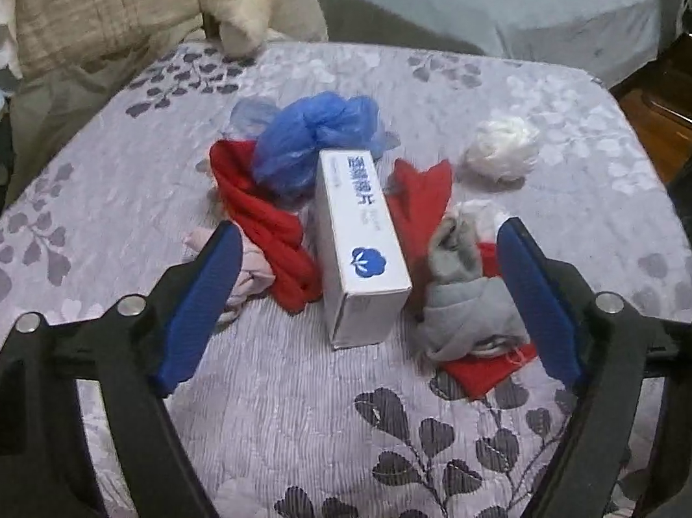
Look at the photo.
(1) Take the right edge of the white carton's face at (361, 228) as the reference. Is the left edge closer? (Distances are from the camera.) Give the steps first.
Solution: Normal (right, down, forward): [0.12, -0.60, -0.79]
Result: Yes.
